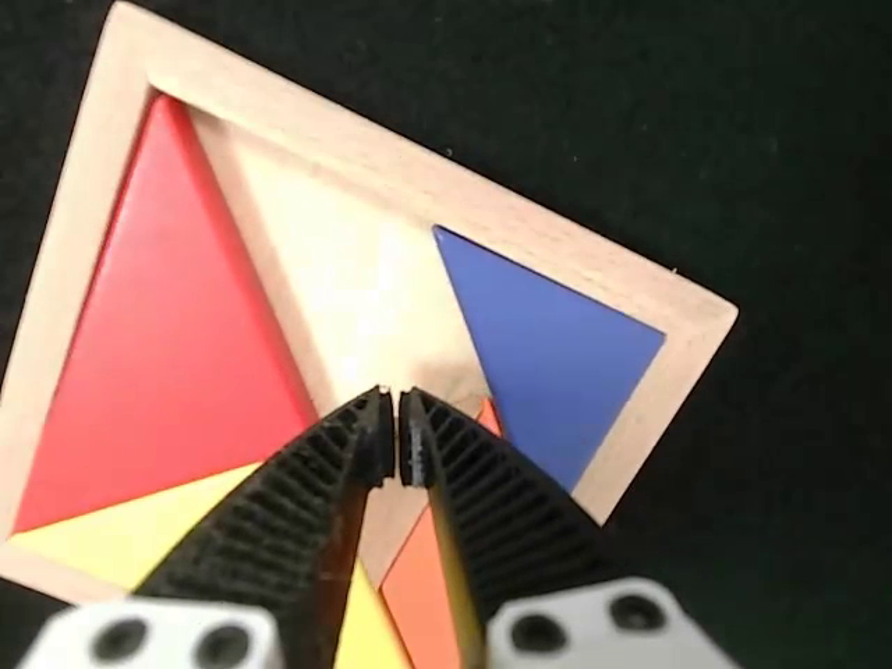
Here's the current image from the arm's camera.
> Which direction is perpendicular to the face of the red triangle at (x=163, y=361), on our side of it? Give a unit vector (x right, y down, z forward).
[0.02, 0.27, -0.96]
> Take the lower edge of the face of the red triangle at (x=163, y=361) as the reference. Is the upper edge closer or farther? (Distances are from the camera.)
Closer.
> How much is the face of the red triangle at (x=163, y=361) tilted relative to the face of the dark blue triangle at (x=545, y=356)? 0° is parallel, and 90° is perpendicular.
2 degrees.
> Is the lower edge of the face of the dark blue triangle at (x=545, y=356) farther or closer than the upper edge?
Farther.
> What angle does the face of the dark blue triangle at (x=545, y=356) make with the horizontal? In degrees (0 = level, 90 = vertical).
2 degrees.
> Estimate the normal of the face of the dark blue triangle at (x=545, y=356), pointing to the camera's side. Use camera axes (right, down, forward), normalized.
[-0.01, 0.28, -0.96]
